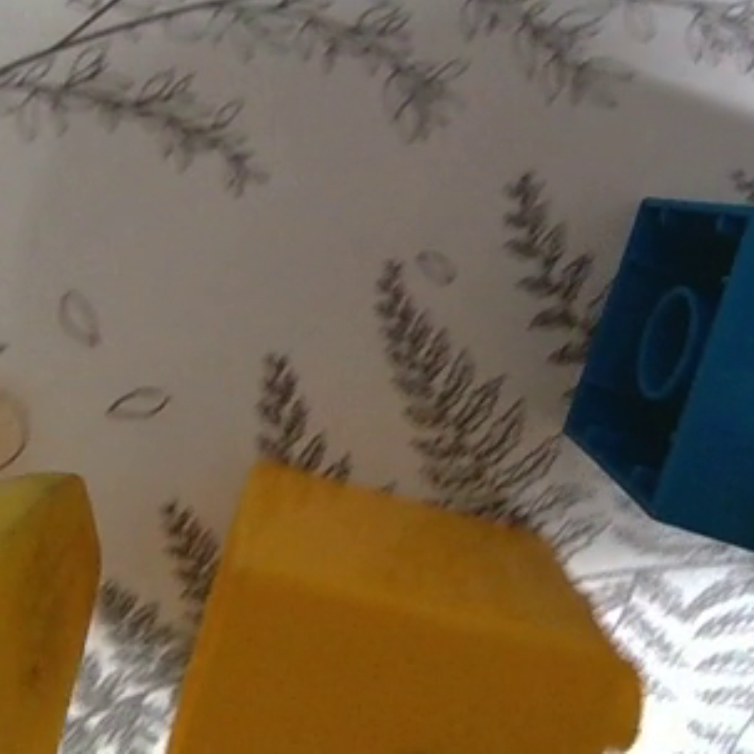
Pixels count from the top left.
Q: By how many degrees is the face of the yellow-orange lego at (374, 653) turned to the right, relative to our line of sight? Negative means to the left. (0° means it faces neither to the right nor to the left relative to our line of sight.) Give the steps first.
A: Normal (right, down, forward): [0.08, 0.07, -0.99]
Result: 5
